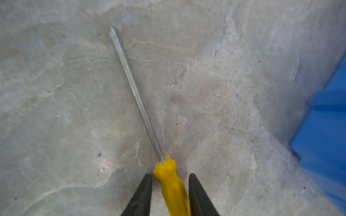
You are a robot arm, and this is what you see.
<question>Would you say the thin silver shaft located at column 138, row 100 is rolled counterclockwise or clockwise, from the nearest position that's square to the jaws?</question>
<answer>Counterclockwise</answer>
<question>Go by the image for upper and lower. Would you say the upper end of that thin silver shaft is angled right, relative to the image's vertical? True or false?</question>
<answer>False</answer>
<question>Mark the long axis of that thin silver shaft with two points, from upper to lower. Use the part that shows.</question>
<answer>column 110, row 26 and column 162, row 162</answer>
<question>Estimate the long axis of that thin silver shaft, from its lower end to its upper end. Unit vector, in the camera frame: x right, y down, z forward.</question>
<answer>(-0.35, -0.93, -0.13)</answer>
